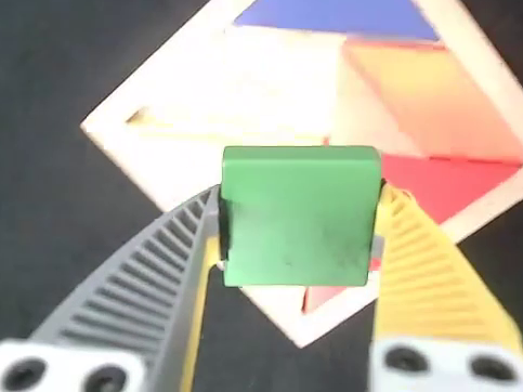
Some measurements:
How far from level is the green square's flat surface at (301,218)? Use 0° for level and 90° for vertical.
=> 2°.
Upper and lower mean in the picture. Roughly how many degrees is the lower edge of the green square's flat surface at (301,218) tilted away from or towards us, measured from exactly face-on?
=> 27° away from us.
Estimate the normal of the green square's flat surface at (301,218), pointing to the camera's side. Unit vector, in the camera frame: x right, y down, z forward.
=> (-0.05, 0.41, -0.91)
